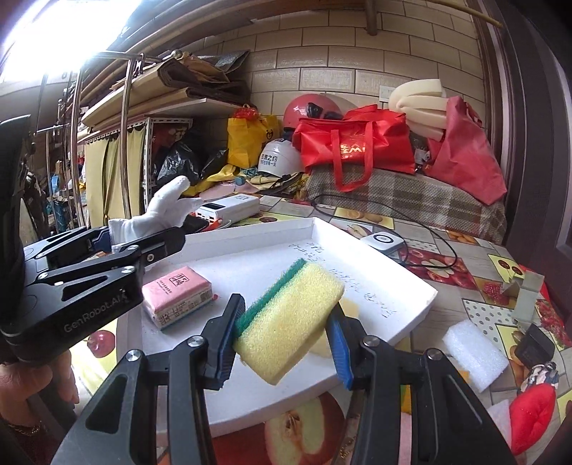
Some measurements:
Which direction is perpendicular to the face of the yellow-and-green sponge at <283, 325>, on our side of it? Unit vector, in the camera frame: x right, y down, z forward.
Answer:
[-0.02, -0.57, -0.82]
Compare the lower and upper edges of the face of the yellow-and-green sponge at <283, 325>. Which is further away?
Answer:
Upper.
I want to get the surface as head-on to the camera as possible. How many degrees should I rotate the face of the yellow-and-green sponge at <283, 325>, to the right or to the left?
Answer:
Turn it 2 degrees right.
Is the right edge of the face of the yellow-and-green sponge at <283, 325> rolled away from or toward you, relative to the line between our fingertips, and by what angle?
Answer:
2 degrees toward.
